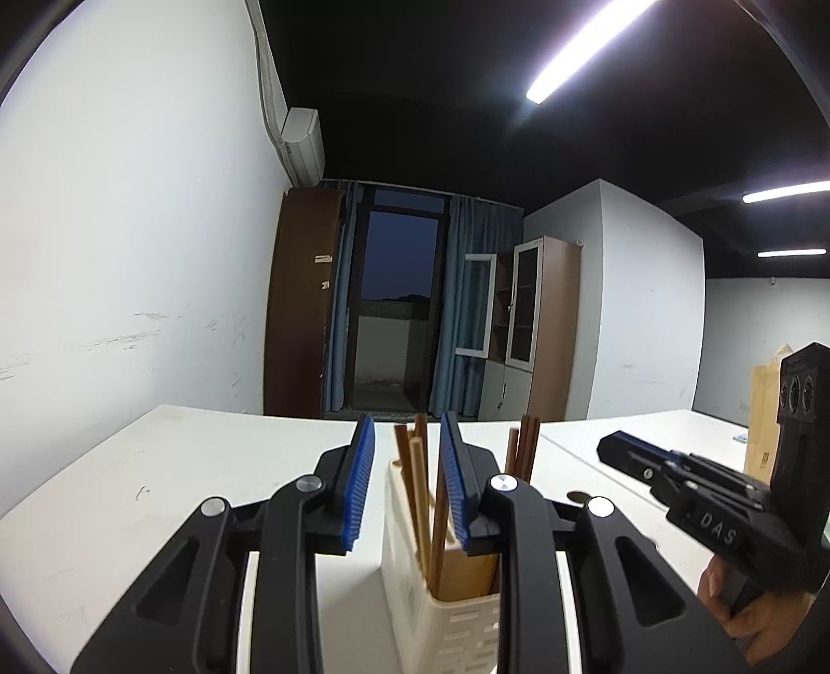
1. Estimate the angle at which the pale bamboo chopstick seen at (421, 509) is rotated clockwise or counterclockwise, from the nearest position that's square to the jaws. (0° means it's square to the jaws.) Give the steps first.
Ends: upper (416, 437); lower (426, 579)
Axis, lower to upper (right, down, forward): (-0.07, -1.00, 0.03)
Fingers: (-0.02, -0.23, 0.97)
Result: 5° counterclockwise.
